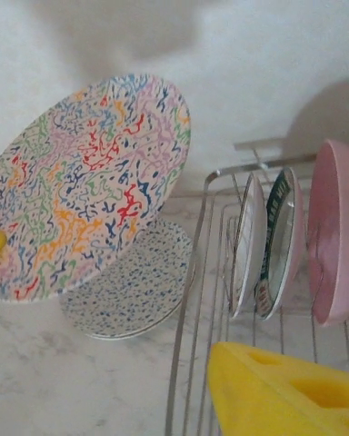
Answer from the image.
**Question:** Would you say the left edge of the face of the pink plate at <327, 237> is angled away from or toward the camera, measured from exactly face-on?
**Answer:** Away.

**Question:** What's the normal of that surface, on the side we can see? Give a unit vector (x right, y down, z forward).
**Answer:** (-0.99, -0.02, 0.14)

